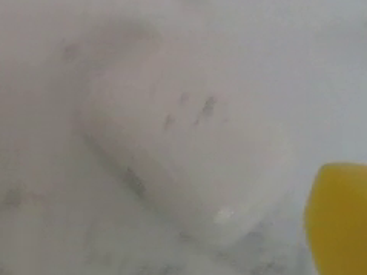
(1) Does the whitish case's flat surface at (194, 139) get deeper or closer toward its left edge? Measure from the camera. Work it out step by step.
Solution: Normal (right, down, forward): (0.30, -0.36, -0.88)
Result: Closer.
